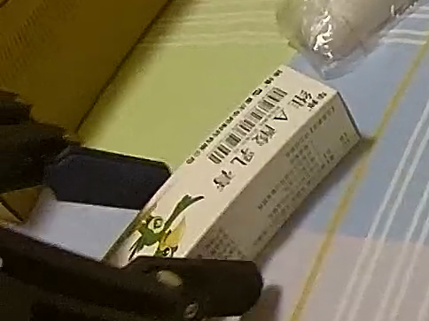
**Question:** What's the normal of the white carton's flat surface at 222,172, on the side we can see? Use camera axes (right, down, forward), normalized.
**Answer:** [-0.45, -0.65, -0.61]

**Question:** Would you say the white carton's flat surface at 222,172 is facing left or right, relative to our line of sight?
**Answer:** Left.

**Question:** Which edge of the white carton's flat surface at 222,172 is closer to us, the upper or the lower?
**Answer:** Lower.

